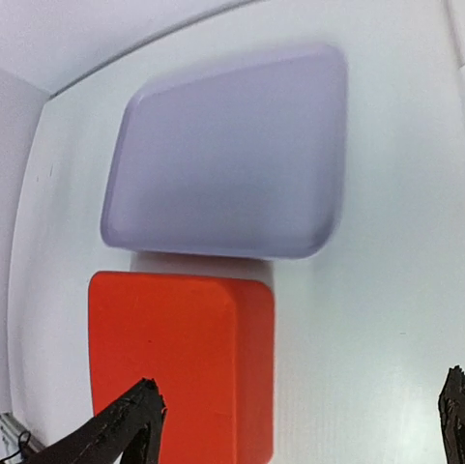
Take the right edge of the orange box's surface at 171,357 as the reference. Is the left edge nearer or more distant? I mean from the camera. more distant
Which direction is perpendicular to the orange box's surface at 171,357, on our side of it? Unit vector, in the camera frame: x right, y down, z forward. (-0.52, -0.17, -0.84)
